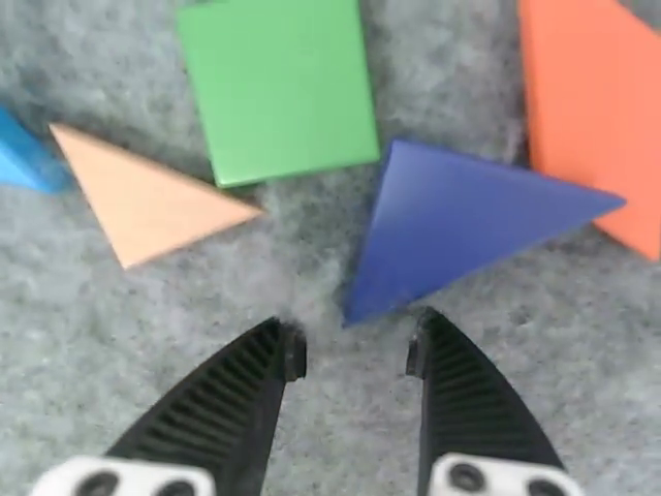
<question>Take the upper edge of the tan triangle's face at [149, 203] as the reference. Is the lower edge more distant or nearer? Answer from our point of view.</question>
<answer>more distant</answer>
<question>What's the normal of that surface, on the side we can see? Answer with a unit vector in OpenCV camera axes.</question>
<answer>[-0.01, 0.33, -0.94]</answer>
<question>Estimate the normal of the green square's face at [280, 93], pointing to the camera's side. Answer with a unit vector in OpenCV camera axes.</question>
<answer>[-0.05, 0.30, -0.95]</answer>
